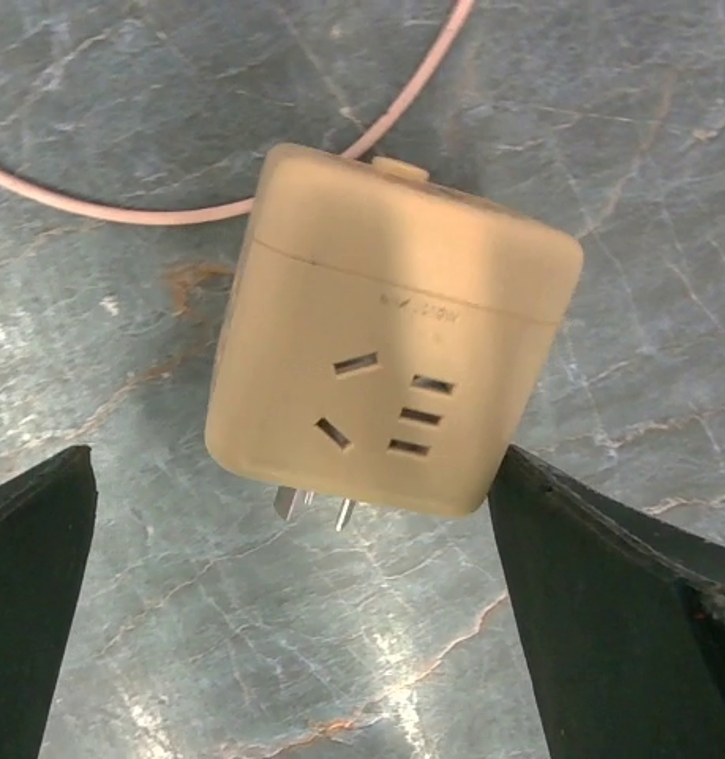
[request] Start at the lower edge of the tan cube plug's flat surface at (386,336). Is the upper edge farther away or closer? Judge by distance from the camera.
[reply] closer
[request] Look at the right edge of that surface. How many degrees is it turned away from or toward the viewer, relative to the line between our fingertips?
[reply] away from the viewer by 5°
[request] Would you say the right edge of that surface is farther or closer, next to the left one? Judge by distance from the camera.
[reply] farther
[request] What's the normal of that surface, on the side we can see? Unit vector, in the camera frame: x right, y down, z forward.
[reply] (0.18, 0.33, -0.93)
